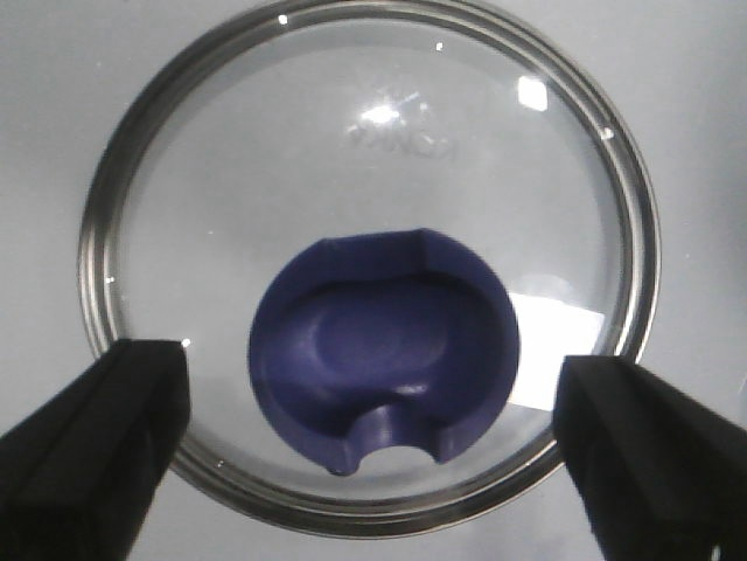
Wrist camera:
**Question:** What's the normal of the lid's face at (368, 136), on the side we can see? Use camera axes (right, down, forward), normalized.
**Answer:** x=0.04, y=0.27, z=-0.96

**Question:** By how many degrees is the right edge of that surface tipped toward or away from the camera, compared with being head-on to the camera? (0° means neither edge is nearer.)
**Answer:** 2 degrees away

